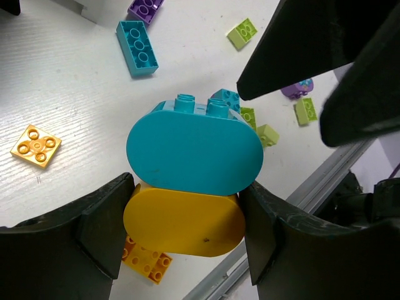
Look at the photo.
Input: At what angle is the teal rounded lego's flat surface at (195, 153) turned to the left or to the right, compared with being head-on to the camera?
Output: 0 degrees
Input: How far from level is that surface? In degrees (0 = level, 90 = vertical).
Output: 42 degrees
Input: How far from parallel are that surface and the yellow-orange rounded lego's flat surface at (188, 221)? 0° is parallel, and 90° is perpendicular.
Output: 3 degrees
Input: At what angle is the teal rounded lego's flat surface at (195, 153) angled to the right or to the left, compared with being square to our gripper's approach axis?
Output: to the right by 1 degree
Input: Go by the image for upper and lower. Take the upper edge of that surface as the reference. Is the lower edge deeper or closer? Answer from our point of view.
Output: deeper
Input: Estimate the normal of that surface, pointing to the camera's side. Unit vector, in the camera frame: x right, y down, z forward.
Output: [0.02, 0.30, -0.95]
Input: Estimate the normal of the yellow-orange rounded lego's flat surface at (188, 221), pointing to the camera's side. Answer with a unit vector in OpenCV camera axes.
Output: [0.01, 0.35, -0.94]
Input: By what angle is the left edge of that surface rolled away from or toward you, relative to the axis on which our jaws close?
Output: 0 degrees
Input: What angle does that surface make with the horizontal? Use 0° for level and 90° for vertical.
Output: 44 degrees
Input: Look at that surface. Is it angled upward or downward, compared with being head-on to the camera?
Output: downward
